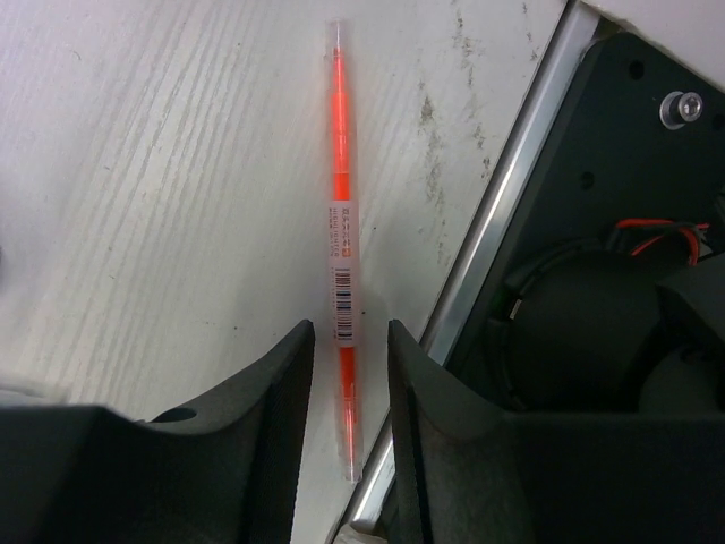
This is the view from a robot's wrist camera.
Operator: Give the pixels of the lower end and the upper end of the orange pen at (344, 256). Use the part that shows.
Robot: (351, 481) and (337, 20)
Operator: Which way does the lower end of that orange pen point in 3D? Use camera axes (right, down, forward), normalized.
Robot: [0.02, 0.99, 0.17]
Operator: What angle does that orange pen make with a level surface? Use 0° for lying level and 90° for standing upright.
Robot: 1°.
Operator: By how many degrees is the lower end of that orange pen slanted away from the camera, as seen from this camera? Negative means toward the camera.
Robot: 9
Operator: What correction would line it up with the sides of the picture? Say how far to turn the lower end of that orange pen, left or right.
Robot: Turn it 2° left.
